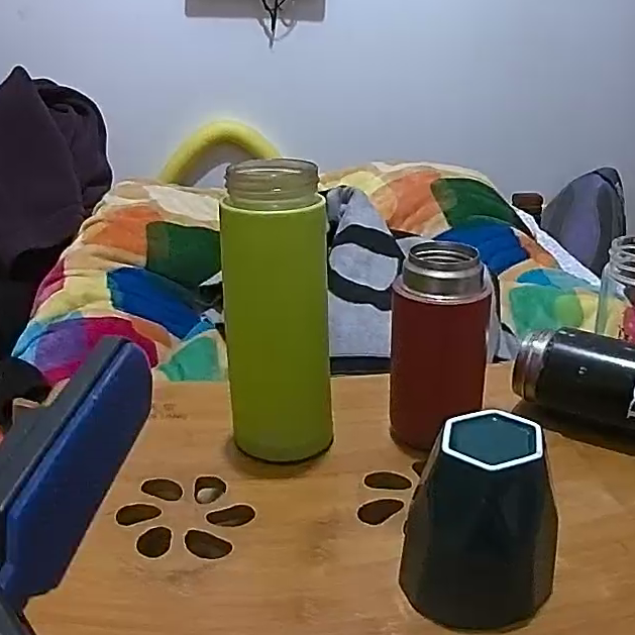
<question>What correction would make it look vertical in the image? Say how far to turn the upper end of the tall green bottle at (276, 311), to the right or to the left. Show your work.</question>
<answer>Ends: upper (270, 160); lower (288, 461)
Result: turn it right by 3 deg</answer>
